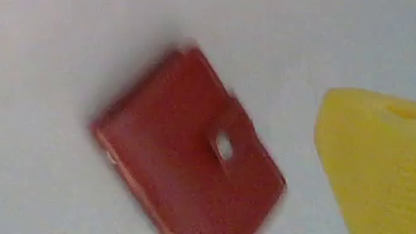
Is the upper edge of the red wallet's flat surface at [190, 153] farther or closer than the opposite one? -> closer
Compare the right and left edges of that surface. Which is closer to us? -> left
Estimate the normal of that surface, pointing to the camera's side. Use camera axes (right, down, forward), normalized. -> x=0.59, y=0.12, z=-0.80
